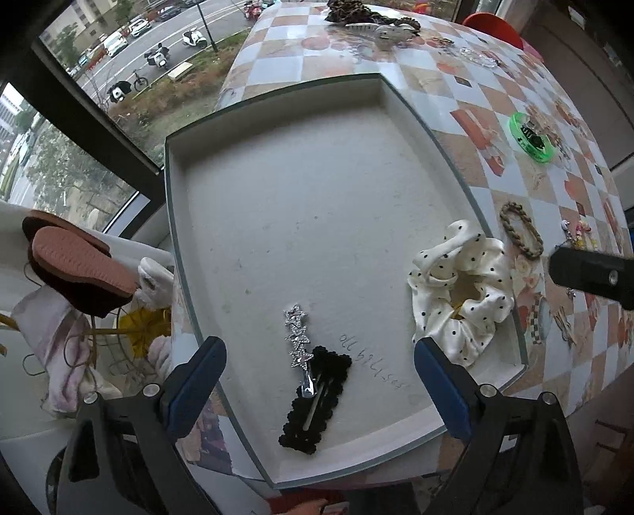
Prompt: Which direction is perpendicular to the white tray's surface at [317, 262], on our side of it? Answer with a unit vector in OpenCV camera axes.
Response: x=-0.02, y=-0.23, z=-0.97

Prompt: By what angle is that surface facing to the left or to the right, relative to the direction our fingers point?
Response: Left by 2 deg

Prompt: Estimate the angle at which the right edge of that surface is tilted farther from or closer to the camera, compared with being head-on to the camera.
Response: Closer by 1 deg

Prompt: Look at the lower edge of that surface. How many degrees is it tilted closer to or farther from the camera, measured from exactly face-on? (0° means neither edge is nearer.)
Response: Closer by 12 deg

